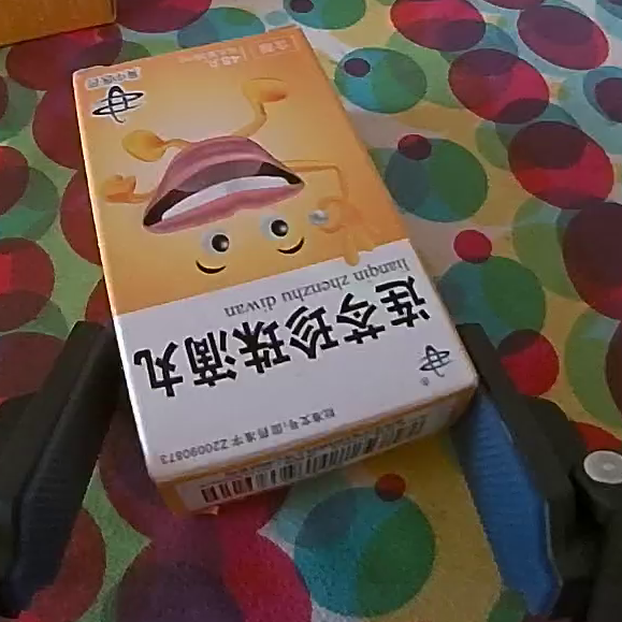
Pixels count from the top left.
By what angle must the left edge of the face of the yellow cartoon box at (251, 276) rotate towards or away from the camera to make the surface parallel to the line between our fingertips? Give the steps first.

Normal (right, down, forward): (0.04, -0.44, -0.90)
Line between the fingertips: (1.00, 0.00, 0.06)
Result: Turn it towards the camera by 1 degree

